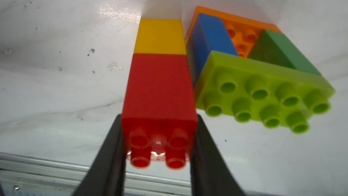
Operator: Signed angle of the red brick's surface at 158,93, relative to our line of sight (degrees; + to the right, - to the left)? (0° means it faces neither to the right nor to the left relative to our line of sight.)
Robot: 1
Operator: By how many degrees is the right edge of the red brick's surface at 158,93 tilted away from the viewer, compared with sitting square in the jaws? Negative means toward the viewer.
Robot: 1
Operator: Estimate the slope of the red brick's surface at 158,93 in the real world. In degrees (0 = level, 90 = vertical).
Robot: 89°.
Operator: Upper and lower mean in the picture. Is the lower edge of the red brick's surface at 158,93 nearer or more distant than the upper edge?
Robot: Nearer.
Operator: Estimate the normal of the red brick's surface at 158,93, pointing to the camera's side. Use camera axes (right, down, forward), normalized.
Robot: x=0.07, y=-0.64, z=-0.76
